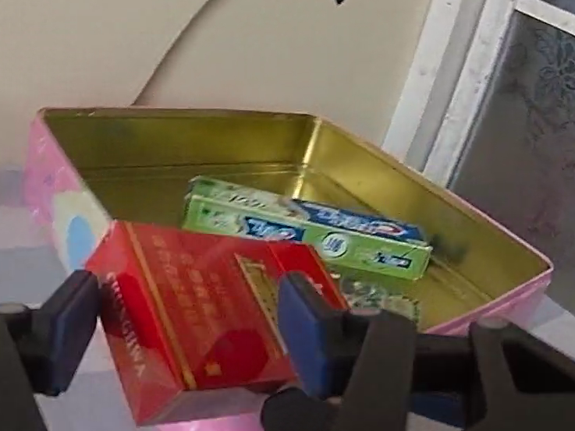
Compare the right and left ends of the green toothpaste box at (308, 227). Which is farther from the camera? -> Right.
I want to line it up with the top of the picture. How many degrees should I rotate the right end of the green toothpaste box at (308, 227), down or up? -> Turn it up by 15°.
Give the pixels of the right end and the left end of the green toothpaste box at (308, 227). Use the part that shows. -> (430, 257) and (186, 194)
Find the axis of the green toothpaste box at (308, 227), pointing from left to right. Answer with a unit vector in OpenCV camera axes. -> [0.95, 0.25, 0.17]
